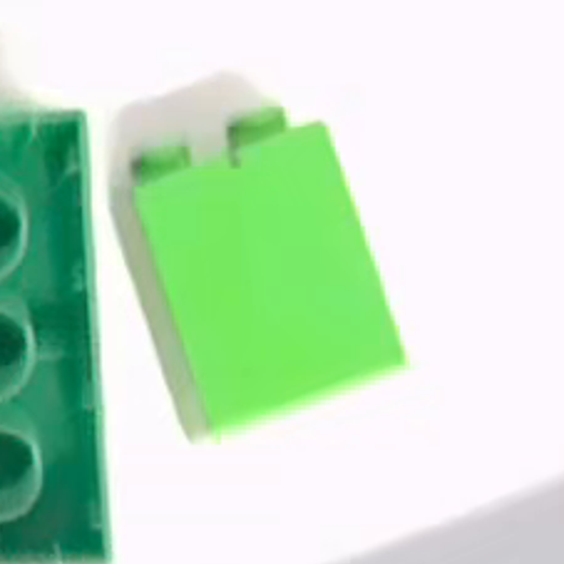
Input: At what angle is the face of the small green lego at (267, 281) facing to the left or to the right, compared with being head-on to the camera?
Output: 15 degrees right
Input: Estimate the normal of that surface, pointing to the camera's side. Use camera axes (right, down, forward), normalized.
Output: x=0.26, y=-0.14, z=-0.96
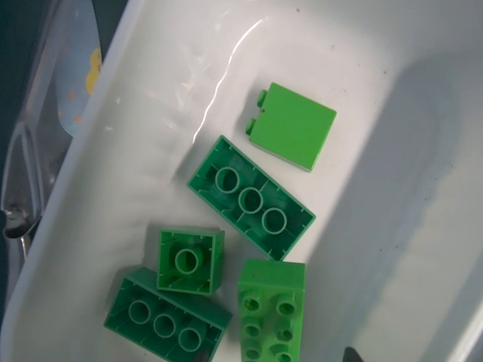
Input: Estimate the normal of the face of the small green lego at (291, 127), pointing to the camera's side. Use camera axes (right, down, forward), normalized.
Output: x=-0.24, y=-0.04, z=-0.97
